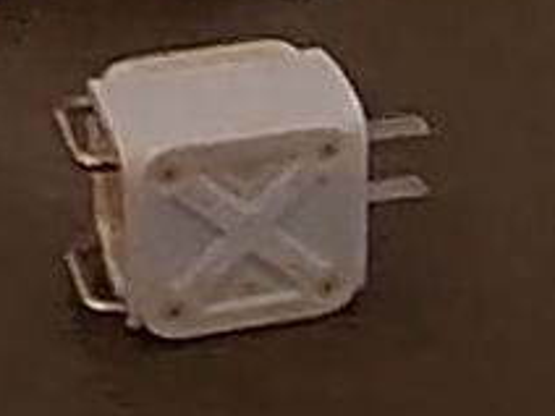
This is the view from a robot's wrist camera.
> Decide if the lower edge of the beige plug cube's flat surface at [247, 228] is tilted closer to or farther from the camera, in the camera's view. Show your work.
Normal (right, down, forward): [0.28, 0.50, -0.82]
Result: farther from the camera
